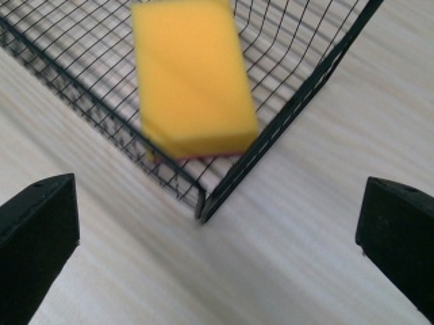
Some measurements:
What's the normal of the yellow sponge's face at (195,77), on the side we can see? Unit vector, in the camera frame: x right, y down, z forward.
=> (0.10, -0.34, -0.94)
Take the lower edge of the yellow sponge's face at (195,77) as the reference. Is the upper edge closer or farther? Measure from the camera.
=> Farther
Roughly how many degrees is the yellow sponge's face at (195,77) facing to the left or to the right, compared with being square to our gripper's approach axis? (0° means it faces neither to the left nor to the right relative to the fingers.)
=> 0°
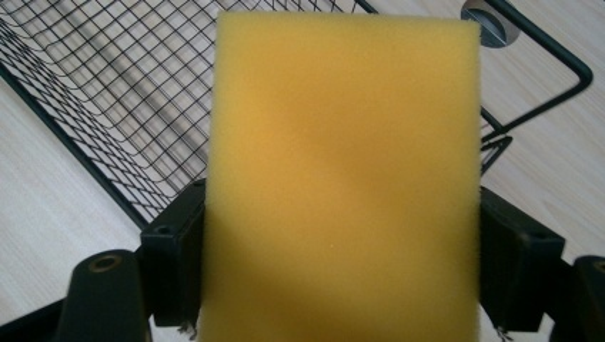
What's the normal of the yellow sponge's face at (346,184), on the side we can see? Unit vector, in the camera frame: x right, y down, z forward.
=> (0.00, 0.01, -1.00)
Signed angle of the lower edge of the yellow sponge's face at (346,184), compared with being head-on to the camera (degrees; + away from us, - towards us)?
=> 3
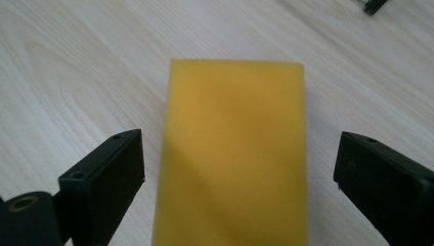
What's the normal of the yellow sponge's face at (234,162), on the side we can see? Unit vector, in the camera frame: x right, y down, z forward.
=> (-0.02, -0.23, -0.97)
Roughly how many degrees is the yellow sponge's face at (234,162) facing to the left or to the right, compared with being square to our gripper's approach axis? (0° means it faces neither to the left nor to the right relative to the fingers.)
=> 2° to the left
